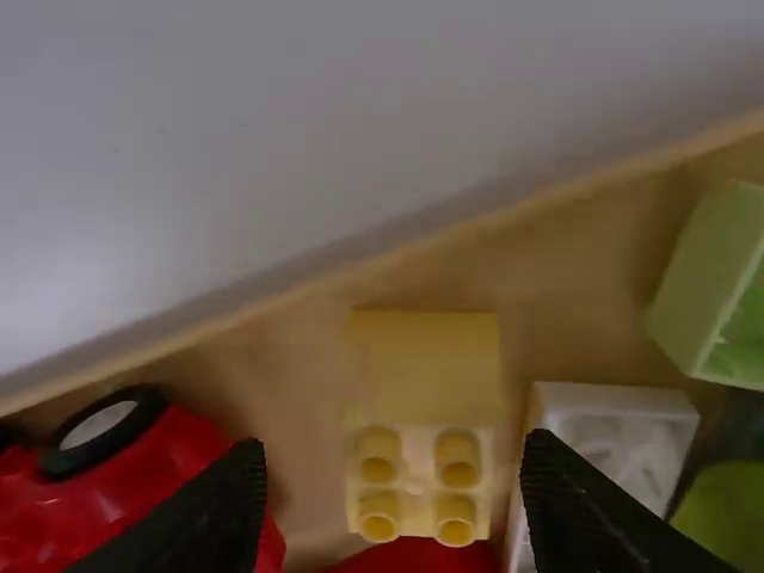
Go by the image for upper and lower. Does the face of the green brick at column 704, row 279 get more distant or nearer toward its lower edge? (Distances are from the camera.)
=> Nearer.
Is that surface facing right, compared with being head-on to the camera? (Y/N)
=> N
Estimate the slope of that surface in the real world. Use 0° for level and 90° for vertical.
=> 87°.
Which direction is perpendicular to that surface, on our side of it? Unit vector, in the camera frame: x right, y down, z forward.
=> [-0.97, -0.22, -0.04]
